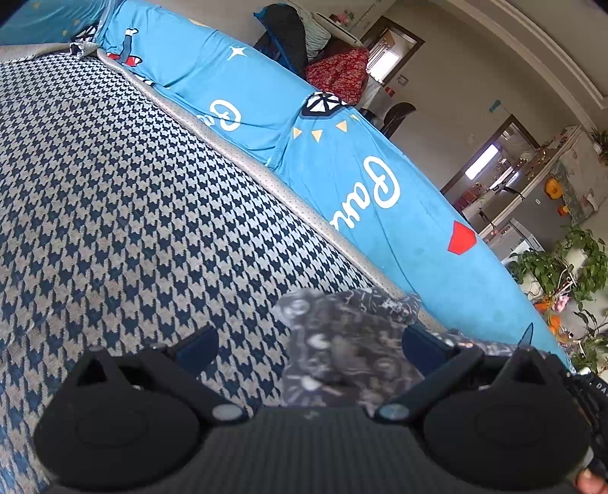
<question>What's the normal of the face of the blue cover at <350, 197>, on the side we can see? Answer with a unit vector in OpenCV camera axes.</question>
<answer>x=-0.17, y=0.20, z=-0.97</answer>
